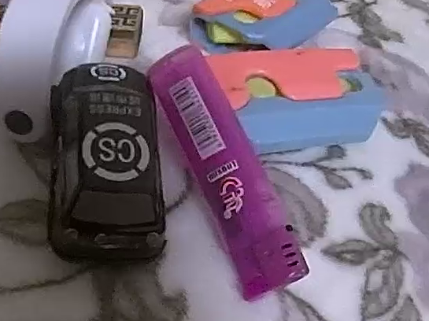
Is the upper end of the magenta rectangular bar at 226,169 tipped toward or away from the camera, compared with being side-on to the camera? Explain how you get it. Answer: Ends: upper 166,54; lower 279,289
Axis, lower to upper (right, down, forward): (-0.39, -0.85, 0.34)
Result: away
